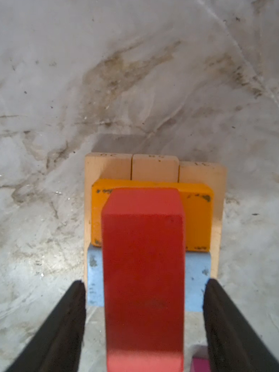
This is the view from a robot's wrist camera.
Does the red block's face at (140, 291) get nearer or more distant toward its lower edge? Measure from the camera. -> more distant
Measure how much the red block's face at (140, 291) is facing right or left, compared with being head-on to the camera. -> 1° left
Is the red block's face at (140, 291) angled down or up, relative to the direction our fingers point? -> up
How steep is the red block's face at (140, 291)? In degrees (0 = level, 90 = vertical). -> 2°
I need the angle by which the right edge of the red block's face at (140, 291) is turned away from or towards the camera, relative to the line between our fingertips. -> 1° towards the camera
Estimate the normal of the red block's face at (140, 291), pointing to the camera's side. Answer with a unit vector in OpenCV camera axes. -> x=-0.03, y=0.24, z=-0.97
